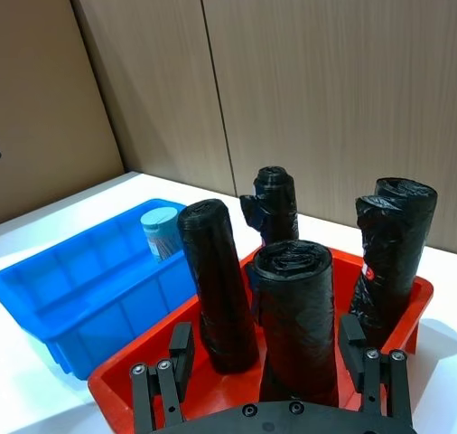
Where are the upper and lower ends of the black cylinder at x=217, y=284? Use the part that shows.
x=198, y=201 and x=238, y=372
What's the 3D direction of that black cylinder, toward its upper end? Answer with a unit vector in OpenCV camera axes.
x=-0.18, y=-0.89, z=-0.41
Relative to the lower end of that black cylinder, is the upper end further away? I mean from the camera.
no
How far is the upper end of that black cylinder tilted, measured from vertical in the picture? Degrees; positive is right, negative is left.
-13
